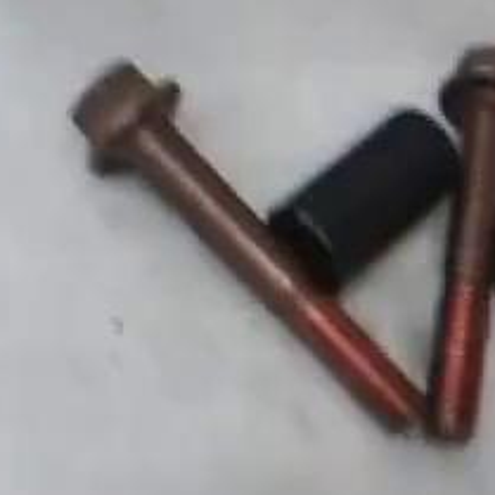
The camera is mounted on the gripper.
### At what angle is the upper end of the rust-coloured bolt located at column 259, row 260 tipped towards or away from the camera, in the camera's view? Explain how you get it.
Ends: upper column 92, row 83; lower column 414, row 424
Axis, lower to upper (right, down, forward): x=-0.68, y=-0.73, z=0.07
Result: 4° away

